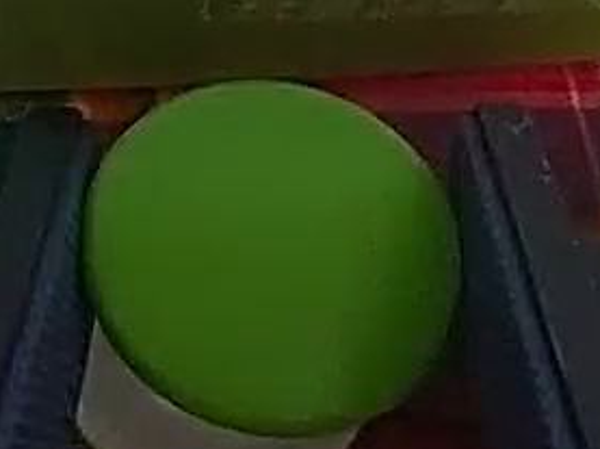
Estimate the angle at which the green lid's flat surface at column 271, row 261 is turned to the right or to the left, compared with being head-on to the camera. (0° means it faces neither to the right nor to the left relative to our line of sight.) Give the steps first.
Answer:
Normal (right, down, forward): x=0.23, y=-0.34, z=-0.91
Result: Right by 13°.
